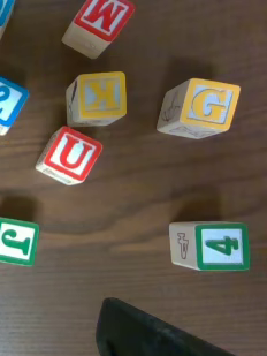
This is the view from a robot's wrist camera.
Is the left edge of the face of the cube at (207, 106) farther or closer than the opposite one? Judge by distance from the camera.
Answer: closer
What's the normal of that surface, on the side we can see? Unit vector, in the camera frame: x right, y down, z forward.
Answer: [0.41, -0.05, -0.91]
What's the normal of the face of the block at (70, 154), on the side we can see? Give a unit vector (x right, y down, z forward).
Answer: [0.38, -0.08, -0.92]
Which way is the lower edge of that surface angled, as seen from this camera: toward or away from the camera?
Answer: toward the camera
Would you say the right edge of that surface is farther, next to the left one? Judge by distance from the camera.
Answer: yes
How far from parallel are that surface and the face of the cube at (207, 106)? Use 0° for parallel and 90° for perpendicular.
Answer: 3 degrees
